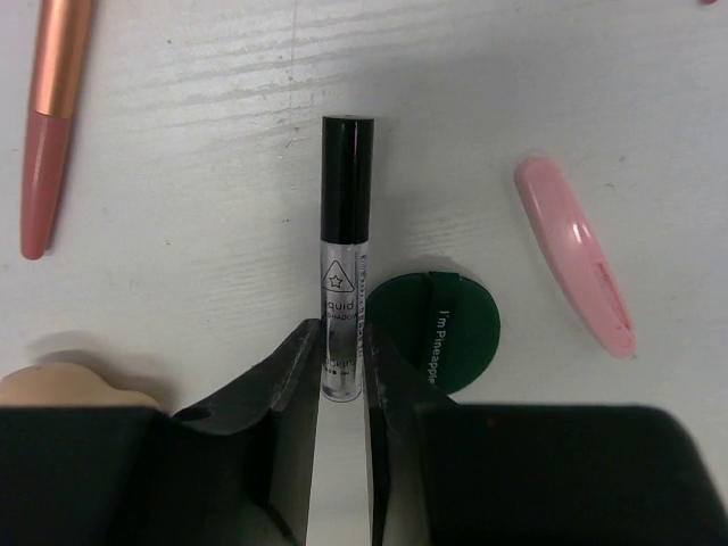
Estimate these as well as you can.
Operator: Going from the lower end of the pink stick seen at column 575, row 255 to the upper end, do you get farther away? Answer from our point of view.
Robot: no
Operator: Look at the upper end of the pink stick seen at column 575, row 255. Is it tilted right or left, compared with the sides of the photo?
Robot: left
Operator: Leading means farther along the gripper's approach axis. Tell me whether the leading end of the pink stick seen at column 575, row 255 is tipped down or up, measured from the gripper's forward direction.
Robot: up
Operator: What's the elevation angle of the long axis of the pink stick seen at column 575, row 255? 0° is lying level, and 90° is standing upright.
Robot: 5°
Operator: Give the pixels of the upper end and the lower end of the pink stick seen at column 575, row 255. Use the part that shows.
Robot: column 527, row 158 and column 625, row 358
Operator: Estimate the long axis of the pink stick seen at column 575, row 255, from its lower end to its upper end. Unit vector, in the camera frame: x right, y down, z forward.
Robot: x=-0.52, y=-0.83, z=-0.21
